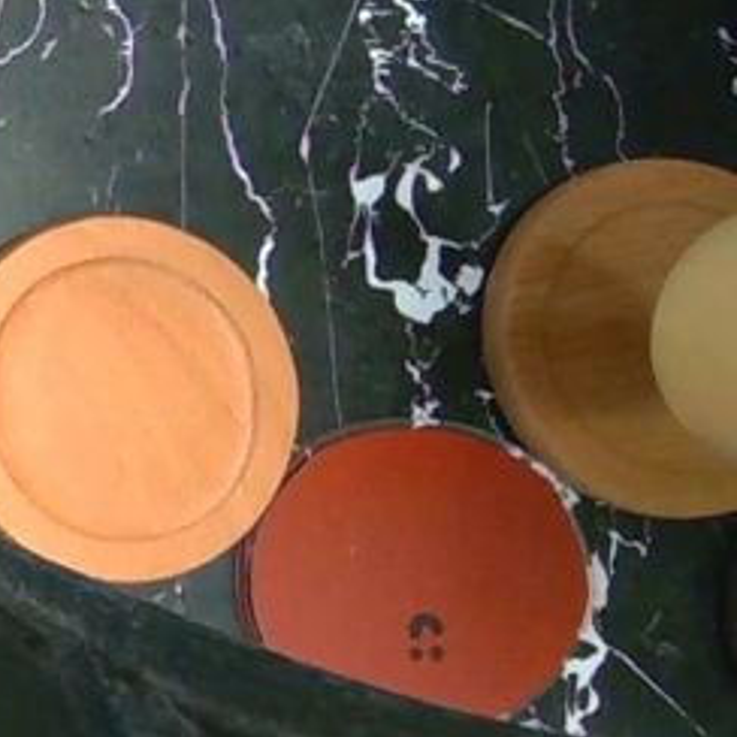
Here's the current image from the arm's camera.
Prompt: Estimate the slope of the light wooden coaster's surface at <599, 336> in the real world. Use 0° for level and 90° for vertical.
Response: 1°.

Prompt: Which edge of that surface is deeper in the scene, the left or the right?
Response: The right edge.

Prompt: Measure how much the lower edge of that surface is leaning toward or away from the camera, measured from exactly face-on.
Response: 6° toward the camera.

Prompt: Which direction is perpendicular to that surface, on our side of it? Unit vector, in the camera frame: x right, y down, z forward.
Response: [0.61, -0.06, -0.79]

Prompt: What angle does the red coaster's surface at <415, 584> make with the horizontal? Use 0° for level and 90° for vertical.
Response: 1°.

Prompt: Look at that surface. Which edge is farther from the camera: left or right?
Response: The right edge.

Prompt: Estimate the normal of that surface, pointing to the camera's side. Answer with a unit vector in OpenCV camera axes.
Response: [0.60, -0.04, -0.80]

